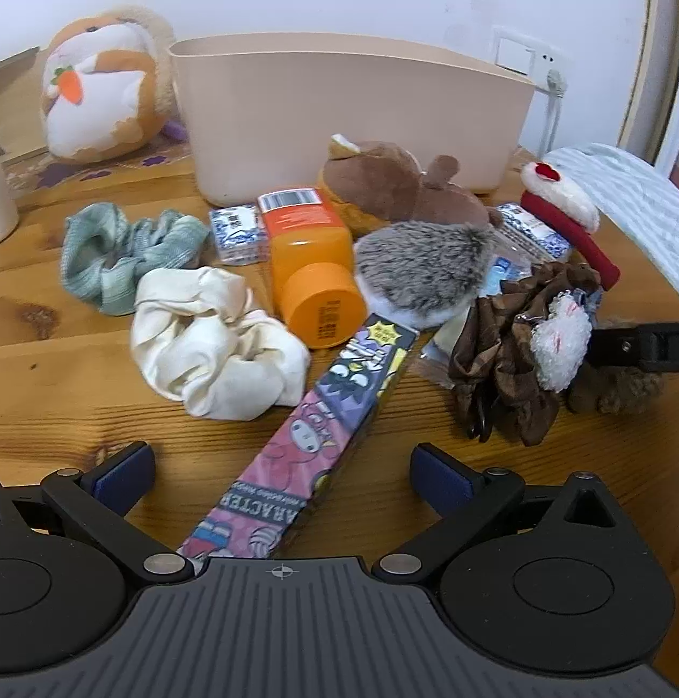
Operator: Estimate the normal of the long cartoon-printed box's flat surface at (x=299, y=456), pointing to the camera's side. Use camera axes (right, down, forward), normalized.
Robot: (0.14, -0.64, -0.75)
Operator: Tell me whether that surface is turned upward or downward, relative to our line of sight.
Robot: Upward
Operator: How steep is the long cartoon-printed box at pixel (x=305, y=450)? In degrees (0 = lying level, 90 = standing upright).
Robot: 0 degrees
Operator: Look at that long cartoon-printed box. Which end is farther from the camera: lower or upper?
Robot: The upper end
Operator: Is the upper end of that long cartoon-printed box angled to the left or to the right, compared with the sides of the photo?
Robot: To the right
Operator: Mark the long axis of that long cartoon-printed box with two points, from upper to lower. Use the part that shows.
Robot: (x=398, y=320) and (x=206, y=574)
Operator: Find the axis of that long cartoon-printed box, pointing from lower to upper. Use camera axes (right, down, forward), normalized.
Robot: (0.49, -0.62, 0.62)
